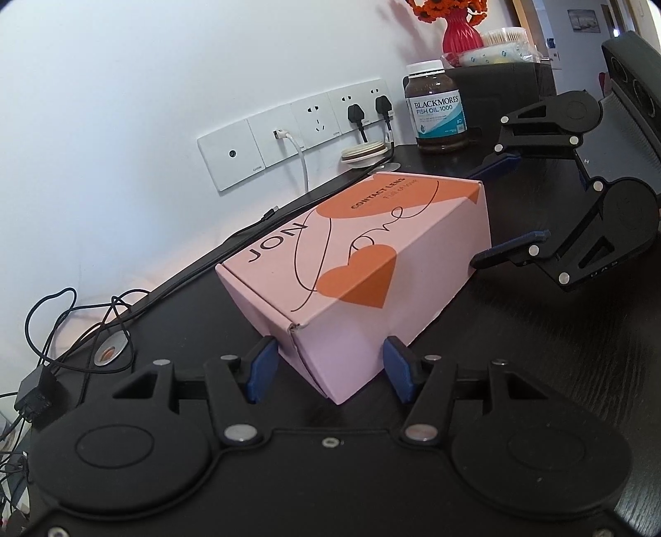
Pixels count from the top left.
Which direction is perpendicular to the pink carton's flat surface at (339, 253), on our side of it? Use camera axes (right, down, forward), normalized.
[-0.28, -0.80, -0.53]
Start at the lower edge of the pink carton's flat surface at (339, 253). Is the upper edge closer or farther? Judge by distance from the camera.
farther
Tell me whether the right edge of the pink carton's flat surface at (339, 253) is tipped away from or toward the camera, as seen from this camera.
toward the camera
